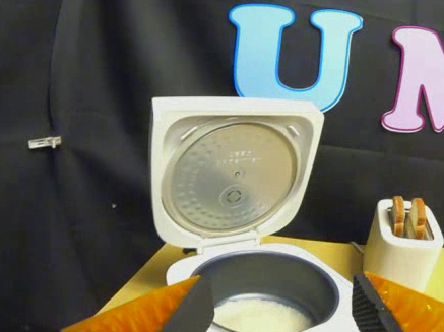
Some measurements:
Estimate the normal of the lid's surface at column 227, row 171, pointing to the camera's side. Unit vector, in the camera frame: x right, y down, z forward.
x=0.33, y=0.49, z=-0.81
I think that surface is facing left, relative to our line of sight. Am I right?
No
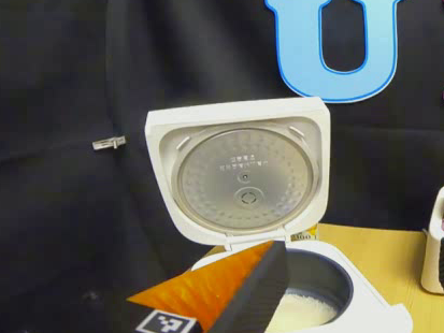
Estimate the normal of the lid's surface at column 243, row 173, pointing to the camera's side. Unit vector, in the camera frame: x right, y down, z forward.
x=0.07, y=0.54, z=-0.84
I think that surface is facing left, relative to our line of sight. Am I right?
No
